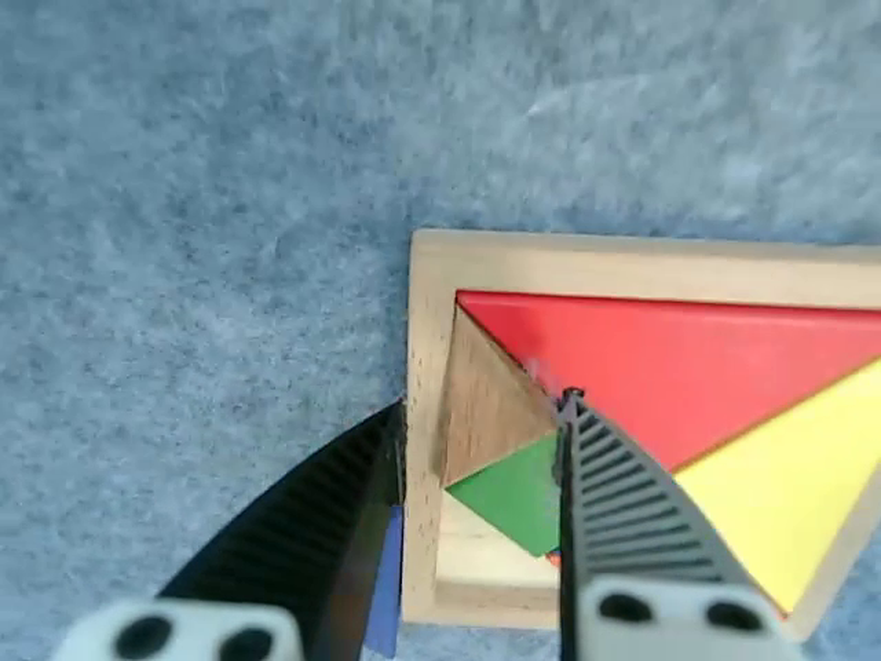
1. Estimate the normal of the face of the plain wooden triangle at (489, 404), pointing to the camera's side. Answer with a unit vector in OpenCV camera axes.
(-0.34, 0.40, -0.85)
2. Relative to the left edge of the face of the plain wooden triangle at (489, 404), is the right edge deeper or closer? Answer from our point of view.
Closer.
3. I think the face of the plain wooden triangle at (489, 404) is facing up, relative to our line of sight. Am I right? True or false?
False.
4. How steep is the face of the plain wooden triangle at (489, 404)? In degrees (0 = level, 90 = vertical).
20 deg.
